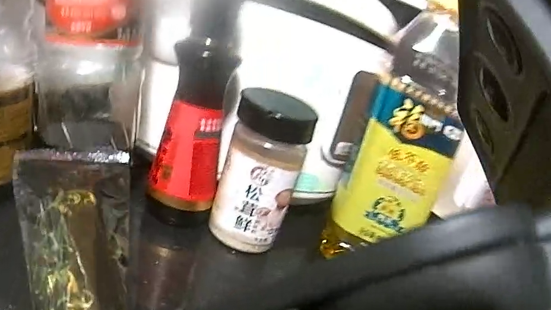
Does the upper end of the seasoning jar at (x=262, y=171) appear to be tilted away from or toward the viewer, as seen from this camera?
Toward
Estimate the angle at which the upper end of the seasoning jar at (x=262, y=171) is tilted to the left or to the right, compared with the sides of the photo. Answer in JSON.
{"direction": "right", "degrees": 15}
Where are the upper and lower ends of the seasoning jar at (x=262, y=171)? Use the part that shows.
(x=282, y=91) and (x=238, y=252)
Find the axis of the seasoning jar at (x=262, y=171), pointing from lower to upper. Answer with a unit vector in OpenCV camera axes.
x=0.28, y=-0.91, z=-0.31
